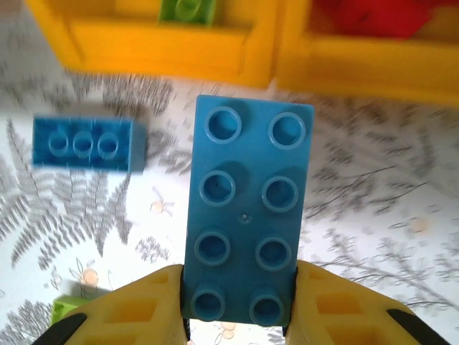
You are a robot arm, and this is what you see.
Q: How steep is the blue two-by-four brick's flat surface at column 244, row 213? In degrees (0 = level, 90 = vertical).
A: 10°
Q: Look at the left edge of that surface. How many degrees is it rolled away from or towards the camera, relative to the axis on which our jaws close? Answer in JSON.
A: {"direction": "none", "degrees": 0}
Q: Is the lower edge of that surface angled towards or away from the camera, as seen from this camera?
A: away
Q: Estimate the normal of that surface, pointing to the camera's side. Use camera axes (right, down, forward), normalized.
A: [-0.01, 0.14, -0.99]
